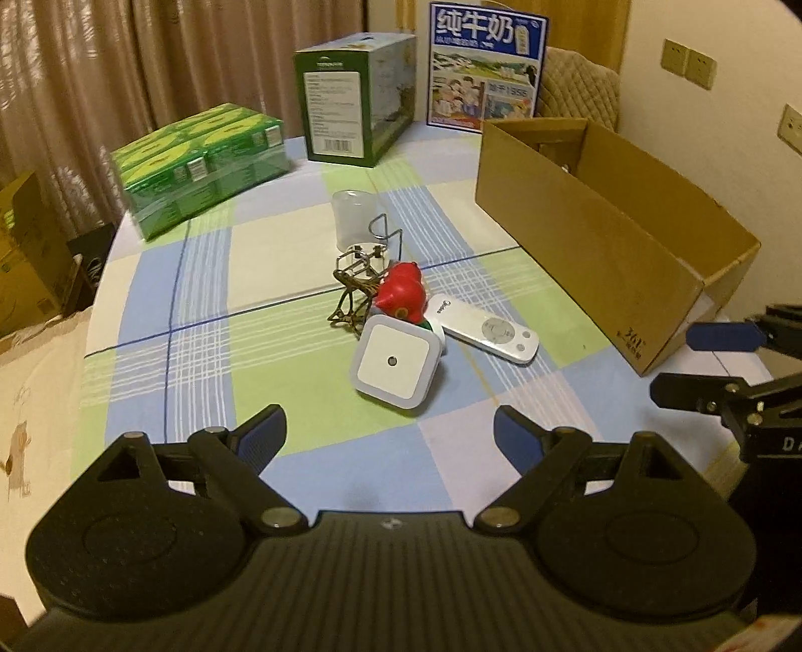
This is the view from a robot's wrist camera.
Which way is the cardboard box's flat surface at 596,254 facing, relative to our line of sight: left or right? left
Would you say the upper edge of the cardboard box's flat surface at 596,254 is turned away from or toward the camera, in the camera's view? toward the camera
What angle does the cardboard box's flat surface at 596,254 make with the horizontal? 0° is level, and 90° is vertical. 88°
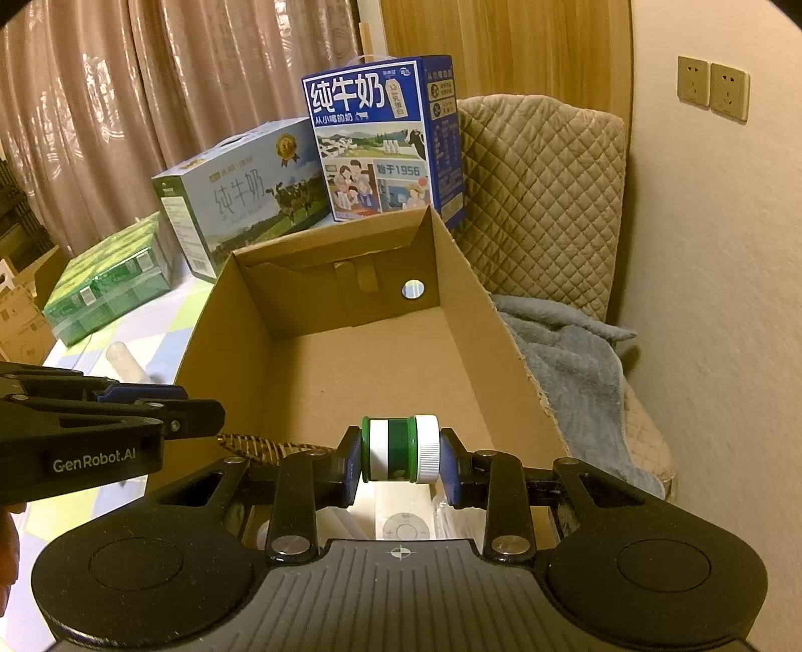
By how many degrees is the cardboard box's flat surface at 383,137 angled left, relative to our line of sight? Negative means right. 36
